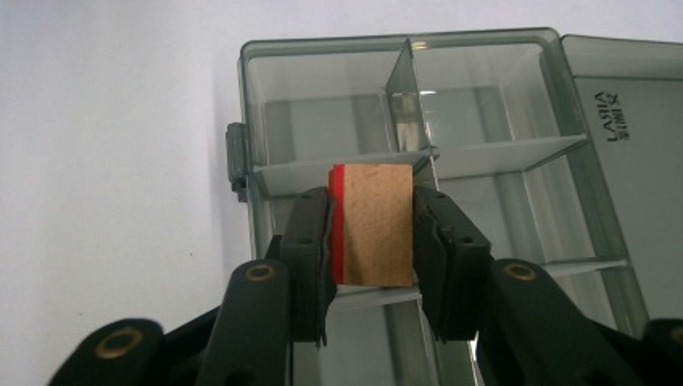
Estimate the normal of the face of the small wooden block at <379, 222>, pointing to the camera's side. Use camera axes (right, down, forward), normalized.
x=0.02, y=-0.07, z=-1.00

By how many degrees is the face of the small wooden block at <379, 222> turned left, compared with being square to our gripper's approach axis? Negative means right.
-1

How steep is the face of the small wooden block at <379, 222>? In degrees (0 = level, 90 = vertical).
11°.

